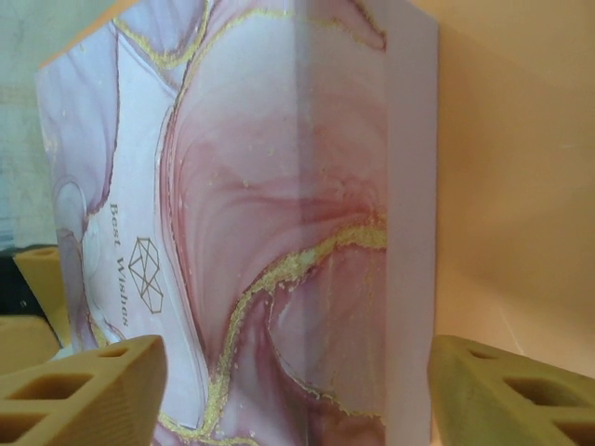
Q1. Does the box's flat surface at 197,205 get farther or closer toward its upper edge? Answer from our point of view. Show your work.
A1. Normal (right, down, forward): (-0.66, 0.14, -0.74)
Result: closer

